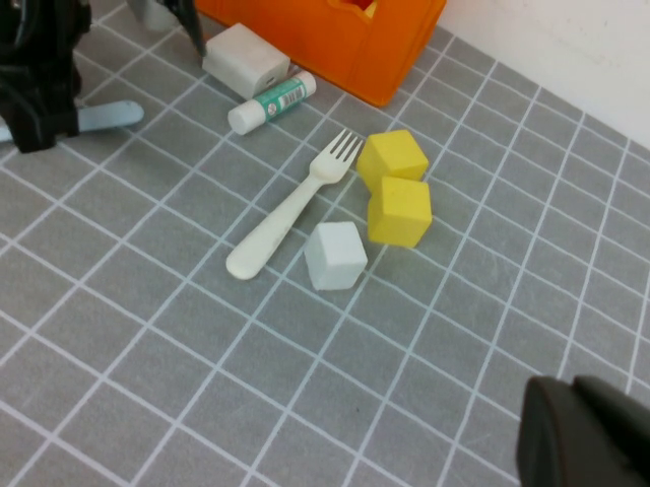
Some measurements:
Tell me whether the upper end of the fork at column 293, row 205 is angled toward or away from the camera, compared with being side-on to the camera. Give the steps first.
Ends: upper column 355, row 135; lower column 232, row 274
Axis, lower to upper (right, down, forward): (0.47, -0.61, 0.64)
Result: away from the camera
